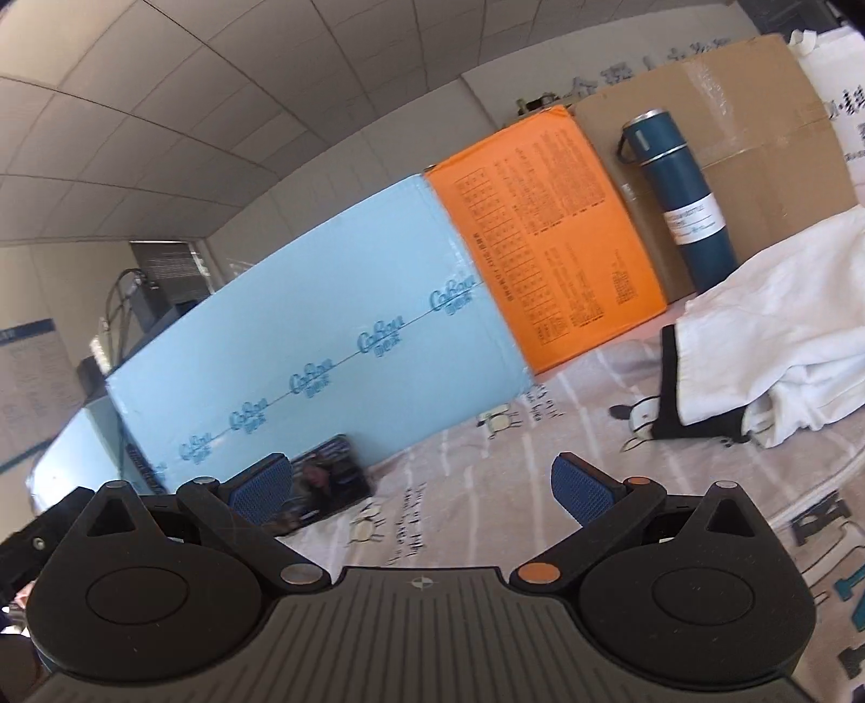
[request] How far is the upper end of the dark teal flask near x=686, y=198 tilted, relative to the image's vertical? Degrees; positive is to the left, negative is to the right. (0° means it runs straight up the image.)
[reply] 25
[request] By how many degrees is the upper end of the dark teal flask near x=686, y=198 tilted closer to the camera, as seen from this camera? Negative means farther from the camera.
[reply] 7
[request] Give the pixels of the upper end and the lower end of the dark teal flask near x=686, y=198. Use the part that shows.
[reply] x=641, y=114 and x=720, y=286
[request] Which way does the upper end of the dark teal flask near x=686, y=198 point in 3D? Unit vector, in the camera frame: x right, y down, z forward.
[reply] [-0.50, -0.85, -0.17]
